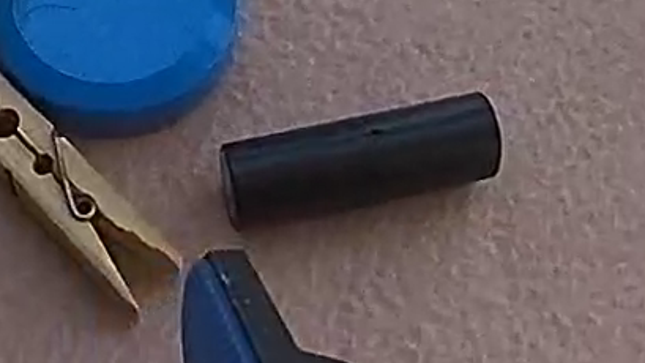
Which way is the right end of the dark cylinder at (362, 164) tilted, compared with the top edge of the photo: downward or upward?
Up
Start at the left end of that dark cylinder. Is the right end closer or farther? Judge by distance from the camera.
Farther
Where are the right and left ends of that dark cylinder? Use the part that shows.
(500, 136) and (222, 189)
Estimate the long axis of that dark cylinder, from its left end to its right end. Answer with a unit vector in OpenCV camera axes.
[0.96, -0.16, 0.22]
